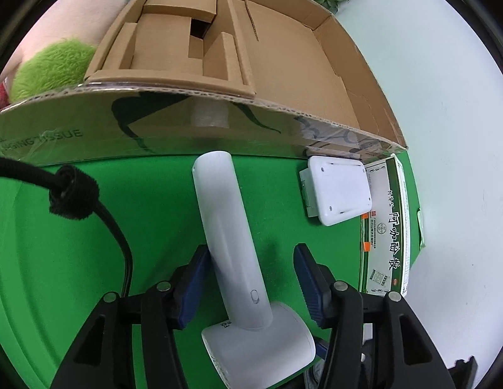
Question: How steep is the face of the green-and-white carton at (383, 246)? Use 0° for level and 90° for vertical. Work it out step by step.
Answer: Normal (right, down, forward): (-0.92, -0.09, -0.38)
Up: (0.47, -0.17, -0.87)
Result: 85 deg

